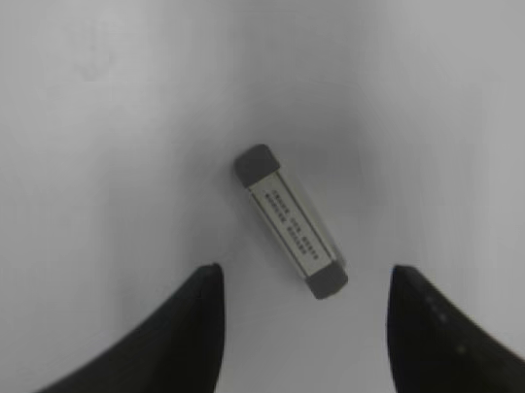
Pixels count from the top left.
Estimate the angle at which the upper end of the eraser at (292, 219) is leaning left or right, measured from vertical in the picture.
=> Left by 31 degrees
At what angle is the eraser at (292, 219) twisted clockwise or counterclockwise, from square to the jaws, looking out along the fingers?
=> Counterclockwise by 29 degrees
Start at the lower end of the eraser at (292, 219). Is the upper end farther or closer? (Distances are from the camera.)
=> Closer
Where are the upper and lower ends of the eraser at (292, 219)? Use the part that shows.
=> (249, 148) and (336, 292)
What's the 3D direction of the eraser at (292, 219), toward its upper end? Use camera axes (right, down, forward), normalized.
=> x=-0.50, y=-0.82, z=-0.28
